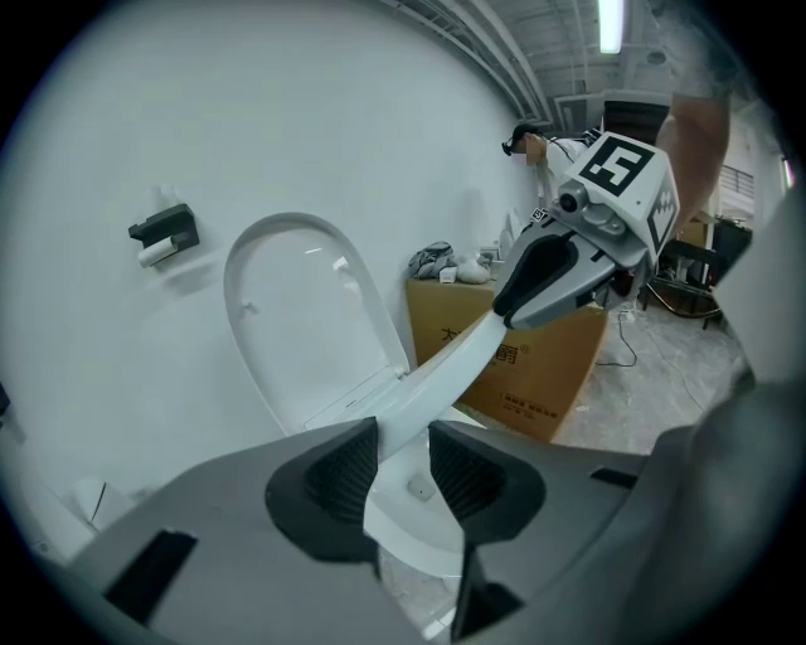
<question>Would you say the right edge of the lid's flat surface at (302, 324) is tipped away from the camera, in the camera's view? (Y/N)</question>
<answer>Y</answer>
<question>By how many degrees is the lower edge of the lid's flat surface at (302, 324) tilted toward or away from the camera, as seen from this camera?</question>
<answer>3 degrees away.</answer>
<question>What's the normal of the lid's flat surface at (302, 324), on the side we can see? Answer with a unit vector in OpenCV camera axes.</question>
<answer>(0.65, 0.04, -0.76)</answer>
